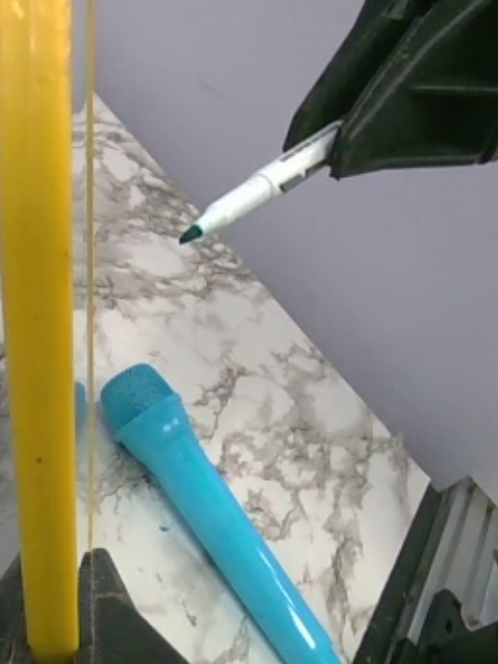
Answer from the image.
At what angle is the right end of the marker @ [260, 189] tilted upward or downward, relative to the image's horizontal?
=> Up by 33 deg
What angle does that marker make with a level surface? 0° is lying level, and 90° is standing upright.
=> 30 deg
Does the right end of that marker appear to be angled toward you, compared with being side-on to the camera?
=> Nope
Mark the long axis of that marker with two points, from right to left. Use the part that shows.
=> [346, 133] and [180, 242]
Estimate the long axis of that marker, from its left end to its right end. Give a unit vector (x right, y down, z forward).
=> (0.66, -0.49, 0.57)
